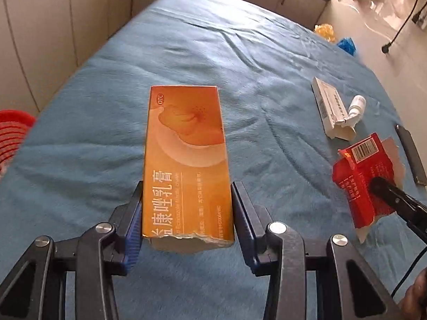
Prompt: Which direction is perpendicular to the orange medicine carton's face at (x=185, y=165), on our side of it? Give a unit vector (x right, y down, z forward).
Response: [0.19, -0.44, -0.88]

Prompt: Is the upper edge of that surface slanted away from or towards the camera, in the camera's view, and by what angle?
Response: 24° away from the camera

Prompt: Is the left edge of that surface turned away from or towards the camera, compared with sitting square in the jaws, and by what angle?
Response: 5° towards the camera

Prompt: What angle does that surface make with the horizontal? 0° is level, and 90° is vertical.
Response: 8°

